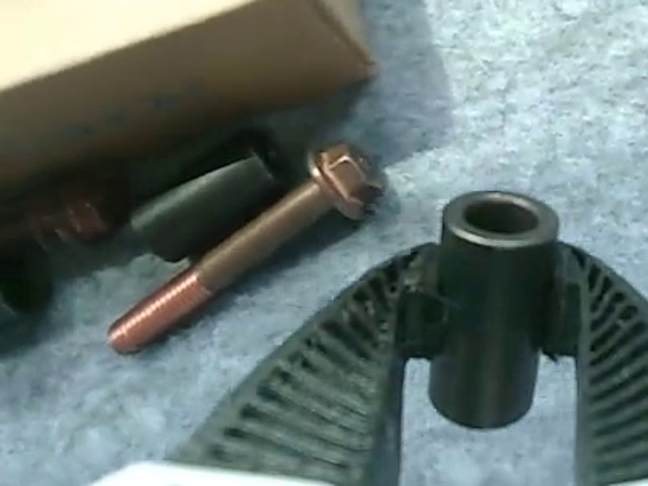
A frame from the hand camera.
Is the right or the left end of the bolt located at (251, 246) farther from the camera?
the left end
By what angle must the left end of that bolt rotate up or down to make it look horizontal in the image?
turn it 37° up
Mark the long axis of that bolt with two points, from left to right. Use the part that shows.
(114, 350) and (369, 157)
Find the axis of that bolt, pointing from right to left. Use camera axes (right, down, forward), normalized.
[-0.74, 0.56, 0.38]
